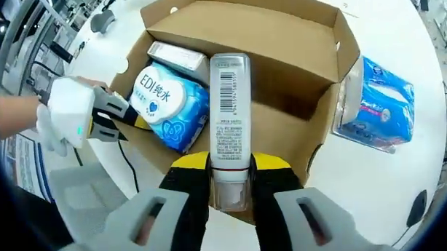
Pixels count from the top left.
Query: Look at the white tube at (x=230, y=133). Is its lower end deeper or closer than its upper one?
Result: deeper
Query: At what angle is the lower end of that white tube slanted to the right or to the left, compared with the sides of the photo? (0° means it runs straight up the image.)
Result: 0 degrees
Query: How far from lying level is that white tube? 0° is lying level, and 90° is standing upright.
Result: 18 degrees
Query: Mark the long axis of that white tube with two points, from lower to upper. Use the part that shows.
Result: (x=231, y=210) and (x=230, y=53)
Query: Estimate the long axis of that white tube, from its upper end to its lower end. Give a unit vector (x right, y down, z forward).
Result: [0.01, 0.99, 0.16]
